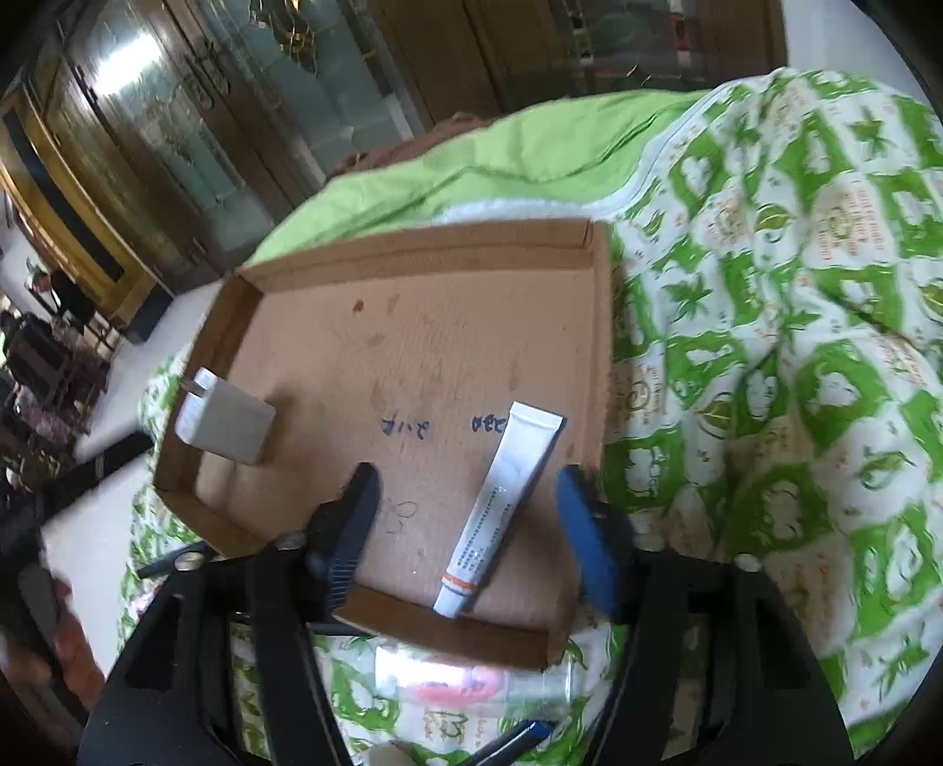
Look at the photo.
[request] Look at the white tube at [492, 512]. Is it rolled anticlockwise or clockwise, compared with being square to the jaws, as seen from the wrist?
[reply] Clockwise
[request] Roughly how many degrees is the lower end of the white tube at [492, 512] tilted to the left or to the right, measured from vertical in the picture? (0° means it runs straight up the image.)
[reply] To the left by 25 degrees
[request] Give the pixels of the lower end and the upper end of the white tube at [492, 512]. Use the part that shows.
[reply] [442, 615] and [538, 407]
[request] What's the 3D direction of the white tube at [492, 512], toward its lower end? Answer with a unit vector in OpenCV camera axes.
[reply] (-0.42, 0.84, -0.35)
